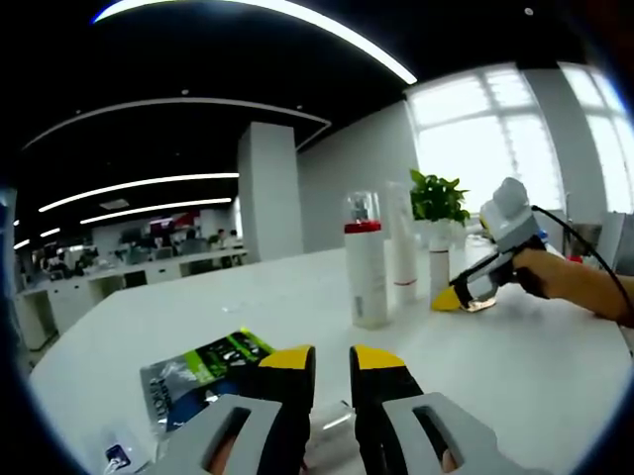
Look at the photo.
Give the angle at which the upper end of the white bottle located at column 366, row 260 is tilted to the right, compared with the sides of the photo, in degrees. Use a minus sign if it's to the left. -3
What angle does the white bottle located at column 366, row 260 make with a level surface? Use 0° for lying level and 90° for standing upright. 86°
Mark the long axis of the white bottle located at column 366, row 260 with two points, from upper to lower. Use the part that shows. column 361, row 191 and column 369, row 328
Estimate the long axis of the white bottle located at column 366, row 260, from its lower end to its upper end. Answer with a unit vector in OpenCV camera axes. [-0.08, -1.00, 0.02]
